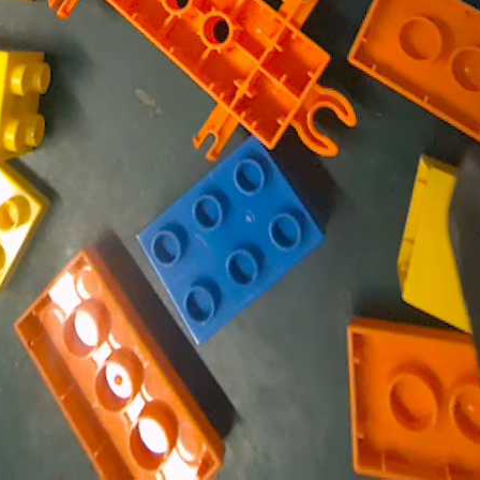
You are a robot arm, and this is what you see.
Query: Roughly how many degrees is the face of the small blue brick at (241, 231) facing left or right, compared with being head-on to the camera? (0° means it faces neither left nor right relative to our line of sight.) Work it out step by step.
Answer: Normal (right, down, forward): x=-0.17, y=0.20, z=-0.97
Result: 10 degrees left
